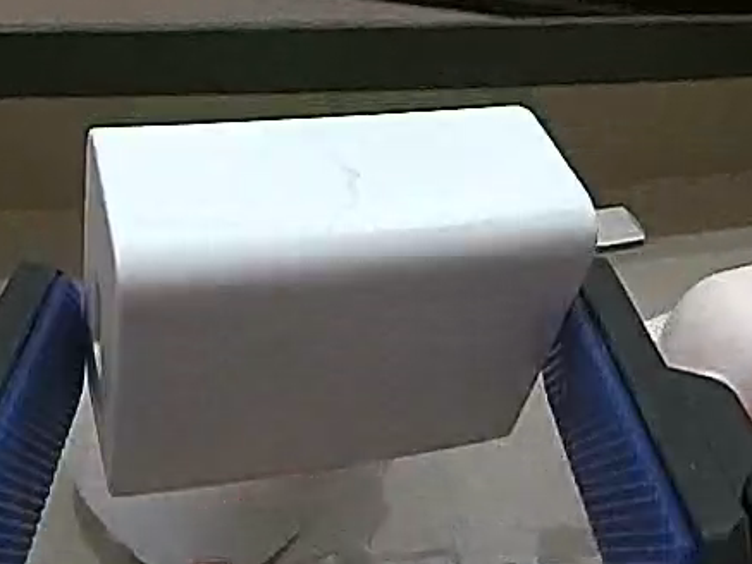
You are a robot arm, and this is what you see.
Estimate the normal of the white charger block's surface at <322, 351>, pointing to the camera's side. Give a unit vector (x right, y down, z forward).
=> (0.25, 0.78, -0.58)
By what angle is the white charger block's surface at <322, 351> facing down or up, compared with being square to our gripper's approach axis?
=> Down by 23°.
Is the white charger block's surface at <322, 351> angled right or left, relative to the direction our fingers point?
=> Right.
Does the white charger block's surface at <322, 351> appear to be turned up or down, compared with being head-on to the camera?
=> Down.
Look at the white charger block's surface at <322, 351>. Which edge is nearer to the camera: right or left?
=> The left edge.
